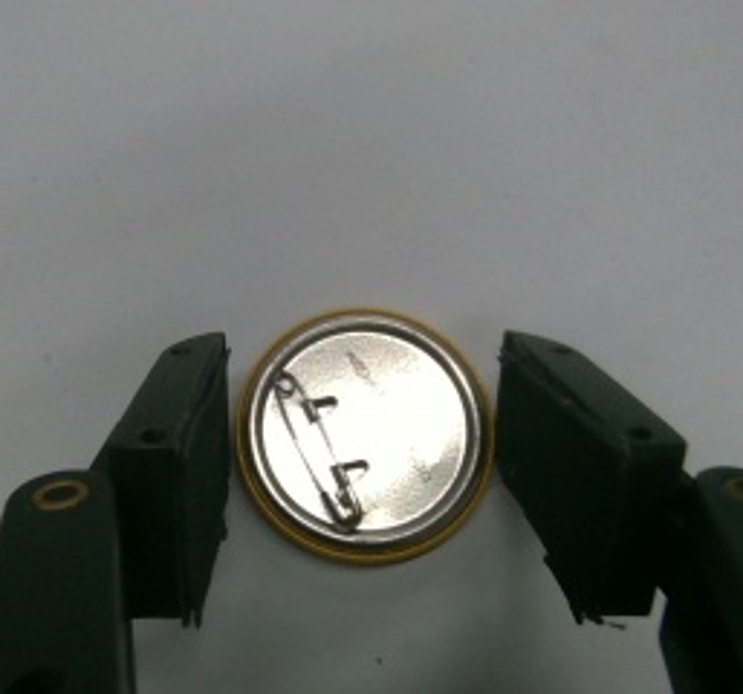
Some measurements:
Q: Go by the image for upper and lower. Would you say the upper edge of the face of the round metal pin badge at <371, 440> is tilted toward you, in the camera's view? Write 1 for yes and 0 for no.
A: 0
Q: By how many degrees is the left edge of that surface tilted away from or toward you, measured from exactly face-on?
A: Toward by 6 degrees
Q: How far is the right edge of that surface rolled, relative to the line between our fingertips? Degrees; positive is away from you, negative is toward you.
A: 0
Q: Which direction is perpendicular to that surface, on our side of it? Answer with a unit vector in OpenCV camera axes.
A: x=0.10, y=-0.36, z=-0.93
